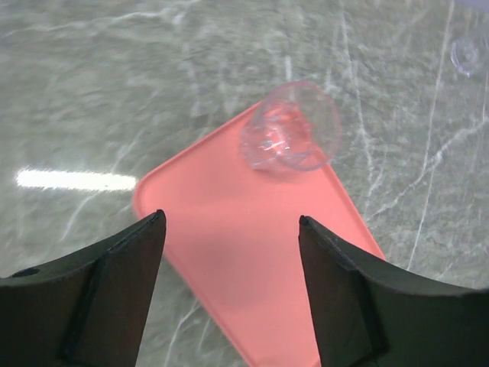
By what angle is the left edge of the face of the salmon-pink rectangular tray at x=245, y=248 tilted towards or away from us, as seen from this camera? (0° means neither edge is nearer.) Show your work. Normal (right, down, forward): (0.35, -0.06, -0.94)
Result: Towards us by 21 degrees
